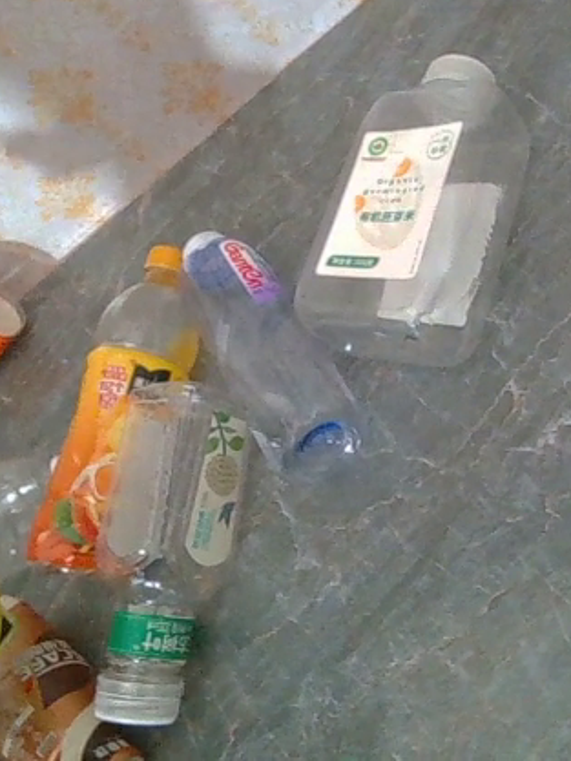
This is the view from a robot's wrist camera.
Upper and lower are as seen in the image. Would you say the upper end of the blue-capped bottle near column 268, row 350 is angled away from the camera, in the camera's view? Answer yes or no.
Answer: yes
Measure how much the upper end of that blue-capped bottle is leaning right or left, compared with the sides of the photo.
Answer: left by 29 degrees
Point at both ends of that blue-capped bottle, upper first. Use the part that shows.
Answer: column 202, row 232 and column 334, row 467
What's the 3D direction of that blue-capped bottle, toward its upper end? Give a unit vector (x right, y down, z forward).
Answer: [-0.38, -0.68, 0.62]
